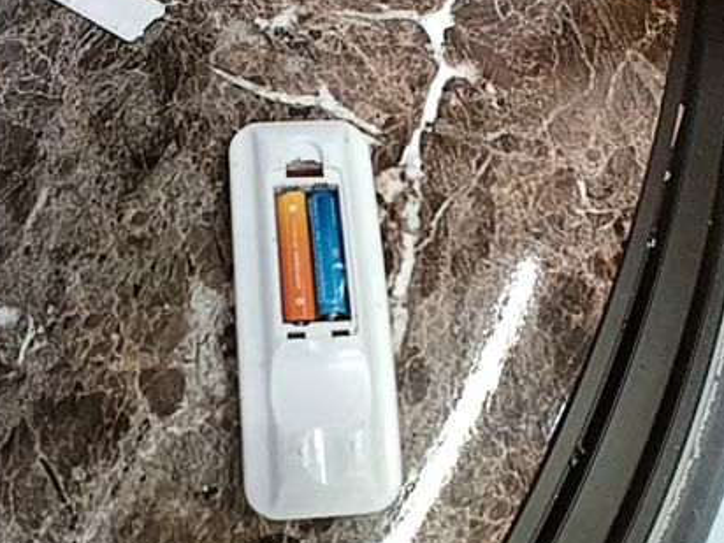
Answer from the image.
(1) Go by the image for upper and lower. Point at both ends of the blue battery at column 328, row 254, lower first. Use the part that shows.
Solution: column 333, row 319 and column 321, row 188
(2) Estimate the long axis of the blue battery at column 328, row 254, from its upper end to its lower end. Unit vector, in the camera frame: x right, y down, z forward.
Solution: x=0.10, y=0.96, z=-0.26
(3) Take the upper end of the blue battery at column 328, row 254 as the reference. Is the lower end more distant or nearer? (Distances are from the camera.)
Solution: Nearer.
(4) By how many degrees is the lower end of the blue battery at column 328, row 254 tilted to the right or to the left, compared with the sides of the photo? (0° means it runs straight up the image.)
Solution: 5 degrees to the right.
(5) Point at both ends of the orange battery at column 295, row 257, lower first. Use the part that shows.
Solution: column 301, row 323 and column 289, row 192
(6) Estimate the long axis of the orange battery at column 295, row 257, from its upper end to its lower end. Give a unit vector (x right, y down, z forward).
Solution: x=0.11, y=0.96, z=-0.26
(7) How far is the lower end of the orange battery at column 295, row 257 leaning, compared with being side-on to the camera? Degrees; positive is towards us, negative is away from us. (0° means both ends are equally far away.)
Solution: 17
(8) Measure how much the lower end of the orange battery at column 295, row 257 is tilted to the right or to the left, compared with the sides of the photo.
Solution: 5 degrees to the right.
